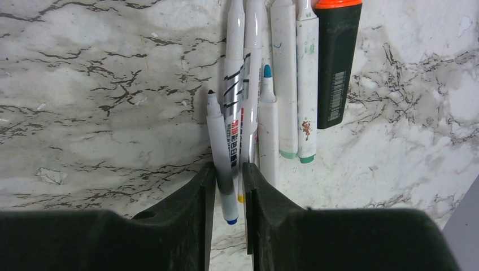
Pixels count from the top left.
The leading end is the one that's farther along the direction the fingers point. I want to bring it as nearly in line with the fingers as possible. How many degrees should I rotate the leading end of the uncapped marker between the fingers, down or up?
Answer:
turn it 67° down
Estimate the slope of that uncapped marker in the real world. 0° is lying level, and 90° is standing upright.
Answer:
3°
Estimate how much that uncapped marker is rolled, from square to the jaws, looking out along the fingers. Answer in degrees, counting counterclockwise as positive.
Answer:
6
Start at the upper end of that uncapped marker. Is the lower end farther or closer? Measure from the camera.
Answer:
farther
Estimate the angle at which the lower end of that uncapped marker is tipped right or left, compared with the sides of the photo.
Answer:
9° right
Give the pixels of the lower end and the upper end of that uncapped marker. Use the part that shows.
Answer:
(x=232, y=224) and (x=210, y=89)
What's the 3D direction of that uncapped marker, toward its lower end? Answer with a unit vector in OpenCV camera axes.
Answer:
x=0.11, y=0.89, z=0.45
